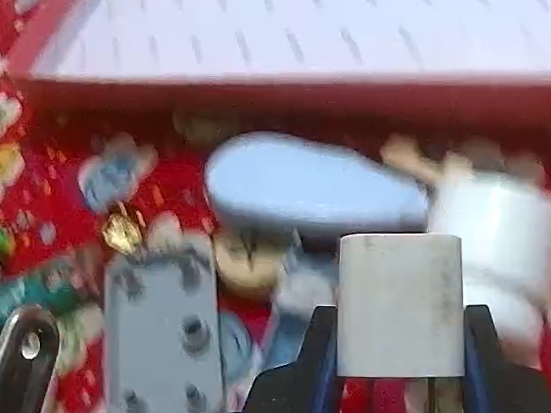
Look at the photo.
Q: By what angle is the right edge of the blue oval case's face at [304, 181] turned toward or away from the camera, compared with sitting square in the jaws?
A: away by 4°
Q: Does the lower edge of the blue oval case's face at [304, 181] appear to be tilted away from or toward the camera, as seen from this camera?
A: toward
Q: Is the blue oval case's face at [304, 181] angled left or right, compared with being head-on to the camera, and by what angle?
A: left by 4°
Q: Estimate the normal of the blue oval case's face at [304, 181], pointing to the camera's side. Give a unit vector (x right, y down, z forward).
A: [-0.09, -0.68, -0.73]
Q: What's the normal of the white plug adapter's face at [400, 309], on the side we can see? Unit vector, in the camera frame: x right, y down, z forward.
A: [-0.20, -0.27, -0.94]
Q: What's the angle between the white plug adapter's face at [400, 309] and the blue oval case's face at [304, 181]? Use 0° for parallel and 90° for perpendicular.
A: 28°
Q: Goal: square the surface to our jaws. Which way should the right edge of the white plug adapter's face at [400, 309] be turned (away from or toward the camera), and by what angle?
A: turn it toward the camera by 1°
